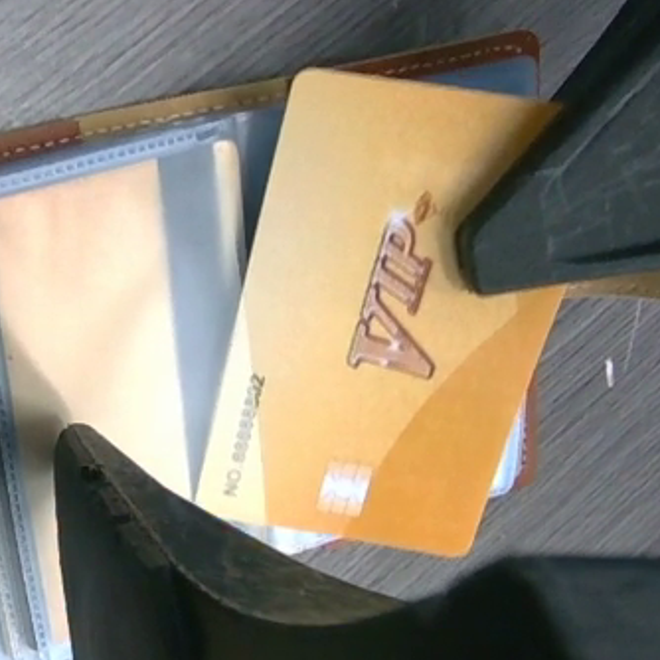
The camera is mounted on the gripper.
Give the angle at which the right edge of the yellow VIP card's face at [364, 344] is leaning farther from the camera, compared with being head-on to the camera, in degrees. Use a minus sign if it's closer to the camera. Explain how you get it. Normal (right, down, forward): (0.30, 0.24, -0.92)
Result: 20
